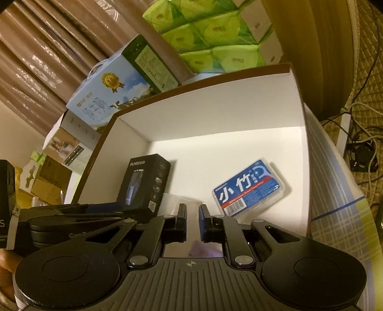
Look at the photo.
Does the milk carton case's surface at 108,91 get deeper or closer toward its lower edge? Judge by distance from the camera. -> Deeper.
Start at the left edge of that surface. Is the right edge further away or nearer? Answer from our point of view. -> Nearer.
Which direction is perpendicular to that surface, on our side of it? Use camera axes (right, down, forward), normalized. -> (-0.10, 0.83, -0.56)
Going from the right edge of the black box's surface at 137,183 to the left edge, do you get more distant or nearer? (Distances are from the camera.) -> More distant.
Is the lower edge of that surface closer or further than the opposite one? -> Closer.
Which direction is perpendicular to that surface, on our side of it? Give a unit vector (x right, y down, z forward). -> (-0.48, -0.52, -0.71)
